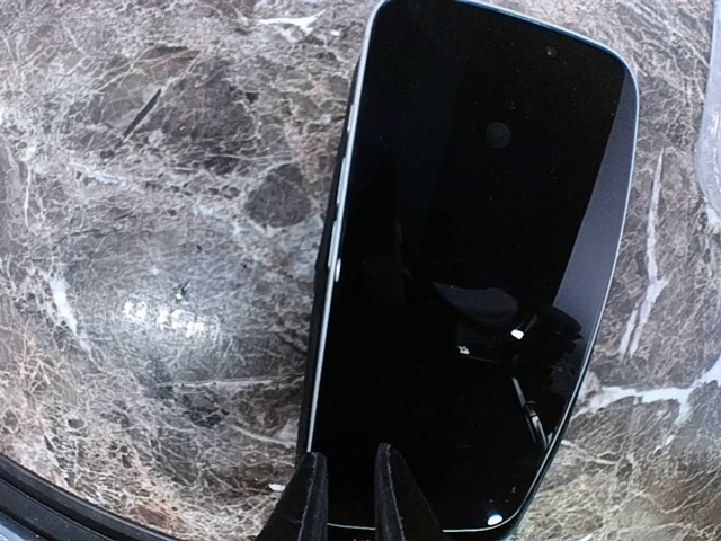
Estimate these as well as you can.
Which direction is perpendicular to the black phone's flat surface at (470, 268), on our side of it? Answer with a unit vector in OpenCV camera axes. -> x=0.05, y=0.19, z=-0.98
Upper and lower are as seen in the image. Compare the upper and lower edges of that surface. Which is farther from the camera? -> the lower edge
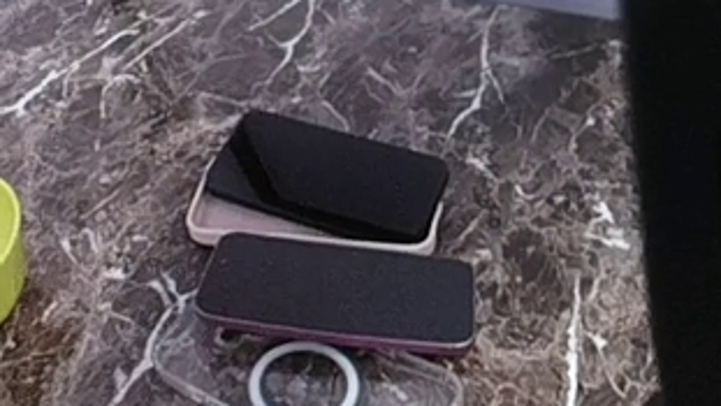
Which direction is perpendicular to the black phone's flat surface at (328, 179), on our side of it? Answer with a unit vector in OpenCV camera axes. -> x=-0.14, y=-0.62, z=-0.77
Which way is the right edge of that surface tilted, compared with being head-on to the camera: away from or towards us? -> towards us
